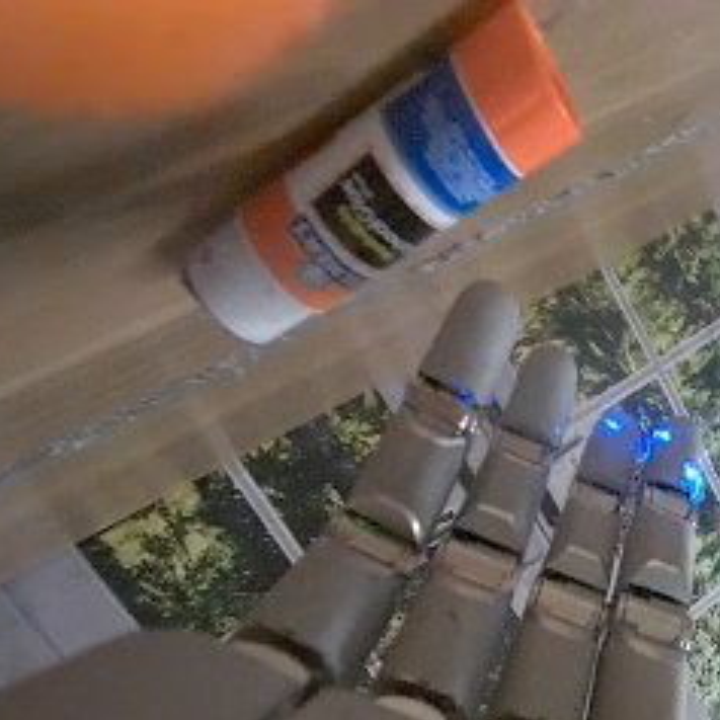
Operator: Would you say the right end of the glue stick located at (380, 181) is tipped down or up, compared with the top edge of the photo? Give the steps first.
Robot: Ends: right (554, 62); left (202, 303)
Result: up
